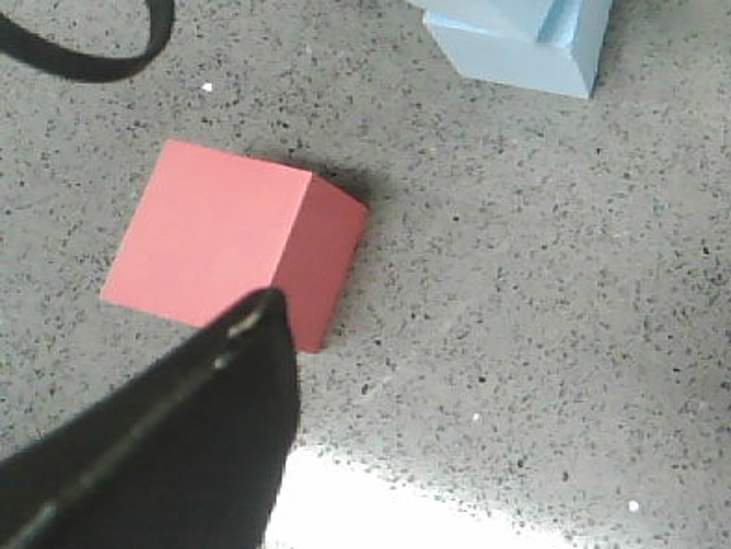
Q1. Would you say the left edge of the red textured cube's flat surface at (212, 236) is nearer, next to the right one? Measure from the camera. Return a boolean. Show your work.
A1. Normal (right, down, forward): [-0.33, -0.15, -0.93]
Result: false

